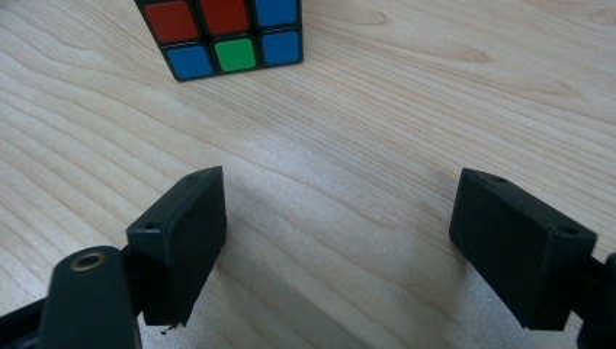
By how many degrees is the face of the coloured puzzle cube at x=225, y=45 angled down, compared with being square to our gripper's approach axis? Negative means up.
42

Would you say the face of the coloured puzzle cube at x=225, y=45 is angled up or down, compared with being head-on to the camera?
down

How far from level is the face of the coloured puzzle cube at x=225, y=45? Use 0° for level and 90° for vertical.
87°

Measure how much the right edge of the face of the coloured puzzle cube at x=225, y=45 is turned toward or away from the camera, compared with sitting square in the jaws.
12° away from the camera

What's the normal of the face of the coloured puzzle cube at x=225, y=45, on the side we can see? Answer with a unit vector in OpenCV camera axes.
[0.20, 0.84, -0.50]

